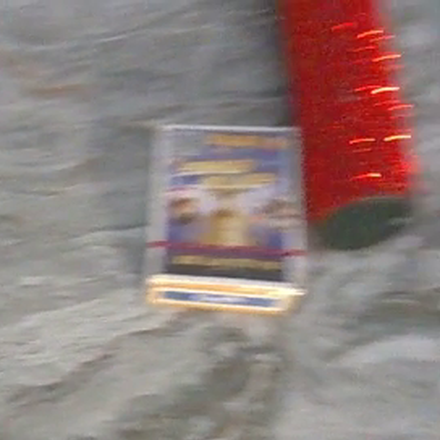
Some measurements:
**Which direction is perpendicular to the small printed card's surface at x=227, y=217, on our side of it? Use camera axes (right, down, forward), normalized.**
[0.19, -0.60, -0.78]

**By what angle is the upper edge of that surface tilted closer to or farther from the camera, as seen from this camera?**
38 degrees farther

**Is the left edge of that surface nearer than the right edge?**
yes

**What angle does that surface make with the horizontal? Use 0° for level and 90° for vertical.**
0 degrees

